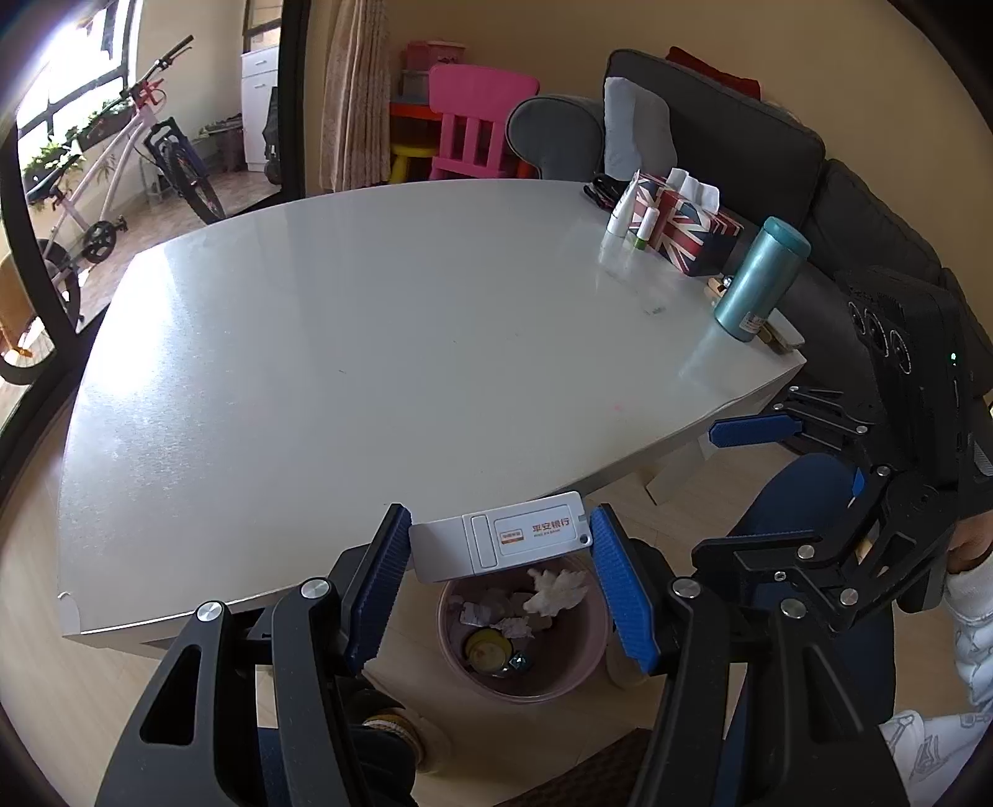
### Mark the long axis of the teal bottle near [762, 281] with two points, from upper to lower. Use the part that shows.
[792, 226] and [728, 334]

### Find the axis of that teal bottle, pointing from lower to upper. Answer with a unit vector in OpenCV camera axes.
x=0.14, y=-0.63, z=-0.76

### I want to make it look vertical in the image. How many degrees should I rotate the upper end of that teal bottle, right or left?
turn it 31° left

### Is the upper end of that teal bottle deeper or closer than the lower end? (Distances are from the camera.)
closer

